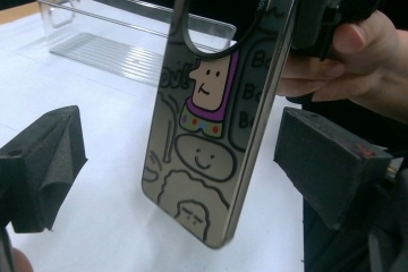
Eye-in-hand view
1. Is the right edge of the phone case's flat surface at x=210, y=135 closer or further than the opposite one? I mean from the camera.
closer
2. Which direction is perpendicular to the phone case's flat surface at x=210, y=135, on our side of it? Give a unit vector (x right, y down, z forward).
[-0.51, 0.04, -0.86]
